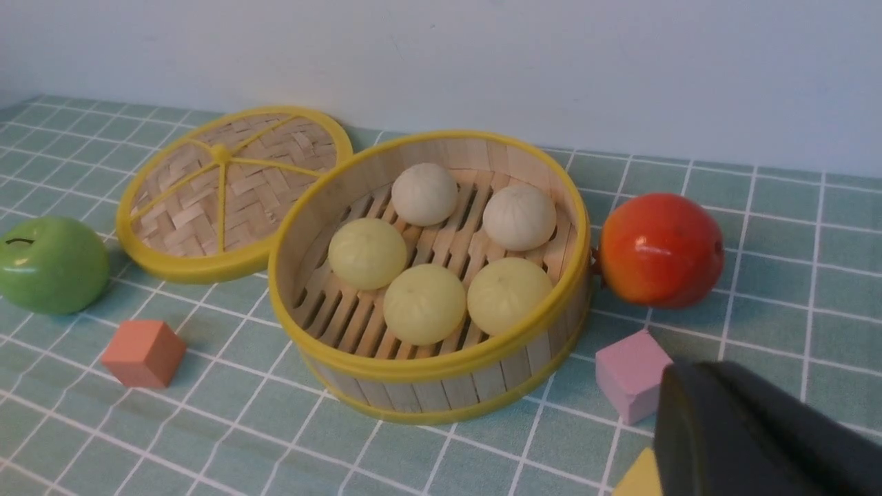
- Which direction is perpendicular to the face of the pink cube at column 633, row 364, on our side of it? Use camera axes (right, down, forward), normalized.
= (-0.20, -0.67, -0.71)
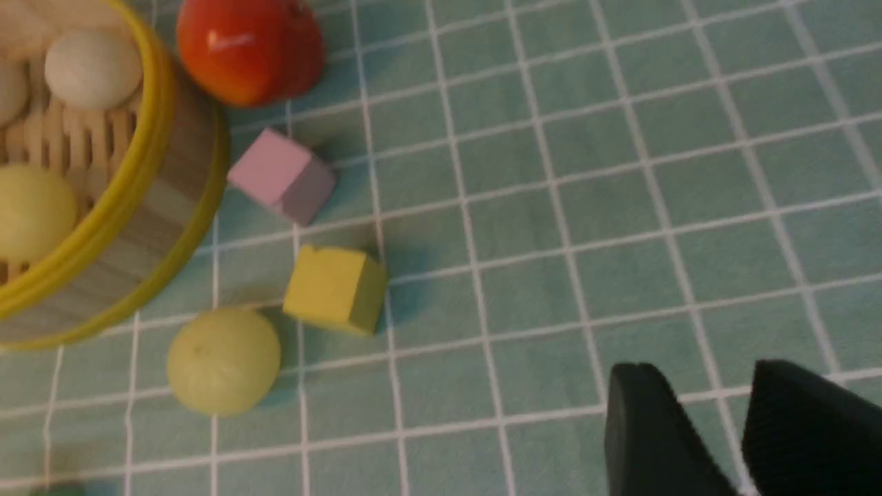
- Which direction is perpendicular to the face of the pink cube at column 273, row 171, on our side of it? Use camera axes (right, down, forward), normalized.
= (-0.23, -0.37, -0.90)
